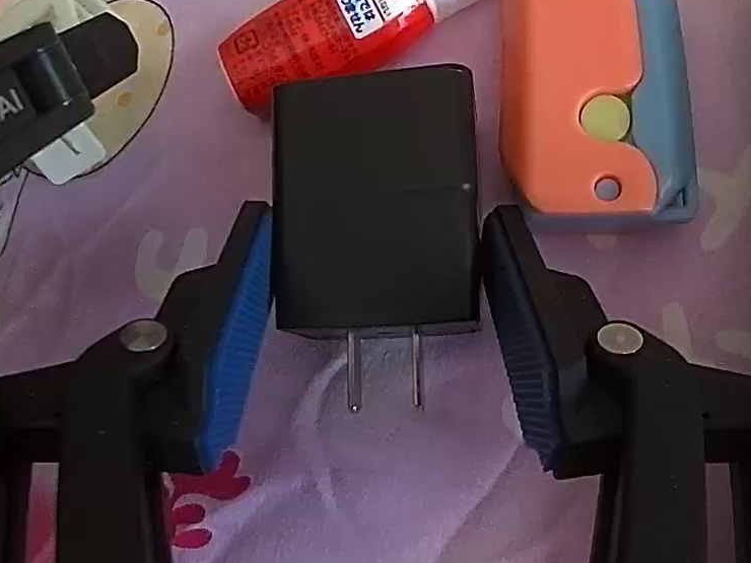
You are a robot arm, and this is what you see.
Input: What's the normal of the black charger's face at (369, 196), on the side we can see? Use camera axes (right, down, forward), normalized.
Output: x=-0.14, y=-0.11, z=-0.98
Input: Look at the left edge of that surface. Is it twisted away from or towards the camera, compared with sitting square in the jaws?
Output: Away from the camera.
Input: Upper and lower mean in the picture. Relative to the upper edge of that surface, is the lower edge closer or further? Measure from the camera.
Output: Closer.
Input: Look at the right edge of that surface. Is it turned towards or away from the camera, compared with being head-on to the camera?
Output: Towards the camera.
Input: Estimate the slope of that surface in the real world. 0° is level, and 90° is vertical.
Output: 7°.
